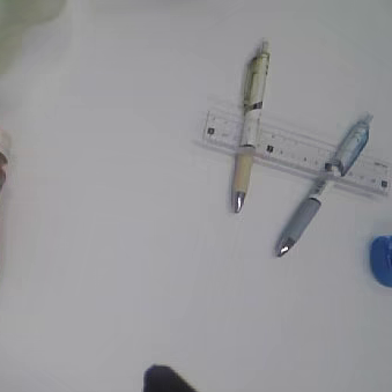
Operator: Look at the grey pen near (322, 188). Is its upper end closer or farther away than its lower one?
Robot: farther away
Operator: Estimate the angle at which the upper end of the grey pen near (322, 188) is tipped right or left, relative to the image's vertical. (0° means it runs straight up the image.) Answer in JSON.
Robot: {"direction": "right", "degrees": 35}
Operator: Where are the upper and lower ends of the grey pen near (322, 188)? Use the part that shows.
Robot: (372, 116) and (276, 255)
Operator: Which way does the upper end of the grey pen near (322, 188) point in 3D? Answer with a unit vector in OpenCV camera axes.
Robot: x=0.52, y=-0.75, z=0.41
